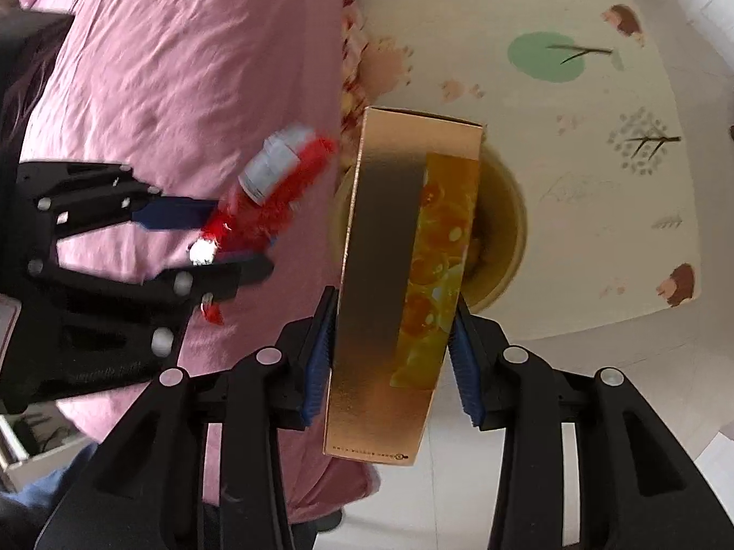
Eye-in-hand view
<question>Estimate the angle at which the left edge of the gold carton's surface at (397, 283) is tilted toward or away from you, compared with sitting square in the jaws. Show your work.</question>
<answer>Normal (right, down, forward): x=-0.13, y=0.24, z=-0.96
Line between the fingertips: x=1.00, y=0.01, z=-0.07
Result: 4 deg away</answer>
